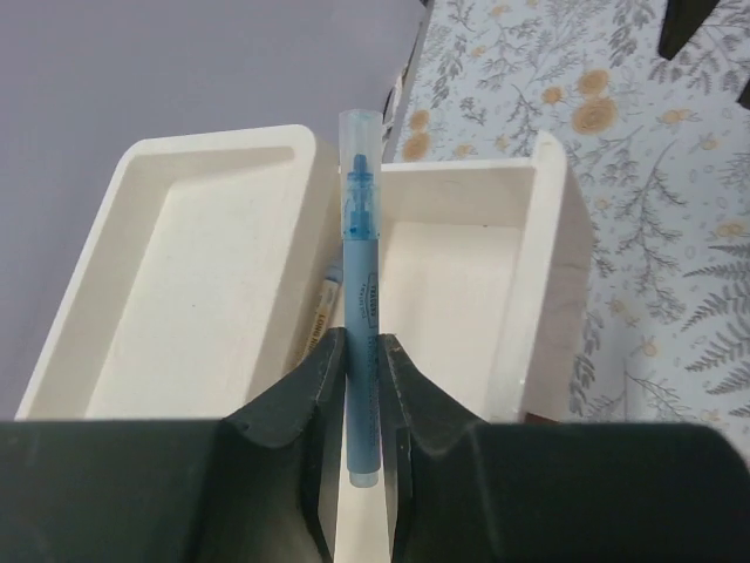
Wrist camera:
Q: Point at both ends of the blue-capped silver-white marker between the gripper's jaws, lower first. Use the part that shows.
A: [362, 487] and [361, 110]
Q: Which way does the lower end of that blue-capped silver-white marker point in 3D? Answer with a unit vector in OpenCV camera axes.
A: (0.00, 1.00, 0.03)
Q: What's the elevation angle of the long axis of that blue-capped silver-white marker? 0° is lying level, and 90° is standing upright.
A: 20 deg
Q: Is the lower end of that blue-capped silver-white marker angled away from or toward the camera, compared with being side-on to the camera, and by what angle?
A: 4 deg away
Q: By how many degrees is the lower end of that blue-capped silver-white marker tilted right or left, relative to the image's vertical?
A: 0 deg
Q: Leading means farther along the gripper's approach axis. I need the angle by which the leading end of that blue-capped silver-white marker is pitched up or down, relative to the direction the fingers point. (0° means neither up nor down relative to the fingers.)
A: 42 deg up
